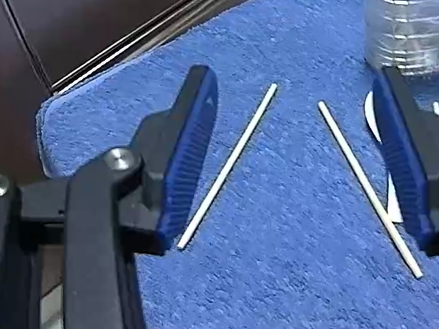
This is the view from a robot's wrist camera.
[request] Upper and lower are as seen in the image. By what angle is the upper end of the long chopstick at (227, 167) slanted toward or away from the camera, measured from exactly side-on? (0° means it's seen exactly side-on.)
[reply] away by 30 degrees
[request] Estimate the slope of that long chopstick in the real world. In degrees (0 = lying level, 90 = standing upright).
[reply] 1 degree
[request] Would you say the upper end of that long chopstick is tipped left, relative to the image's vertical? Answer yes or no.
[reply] no
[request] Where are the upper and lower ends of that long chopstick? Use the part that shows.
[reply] (275, 83) and (179, 249)
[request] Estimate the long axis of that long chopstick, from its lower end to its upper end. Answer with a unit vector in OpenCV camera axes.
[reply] x=0.45, y=-0.76, z=0.47
